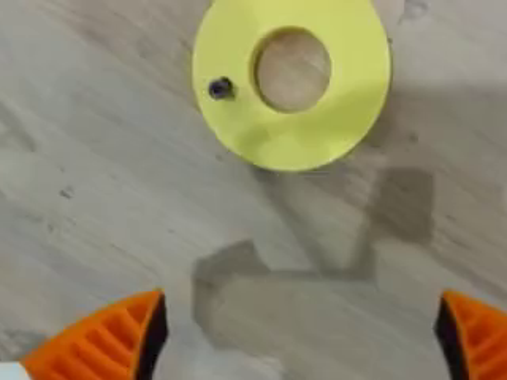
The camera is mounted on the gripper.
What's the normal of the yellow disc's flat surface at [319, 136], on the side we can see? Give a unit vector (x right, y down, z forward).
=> (-0.17, 0.10, -0.98)
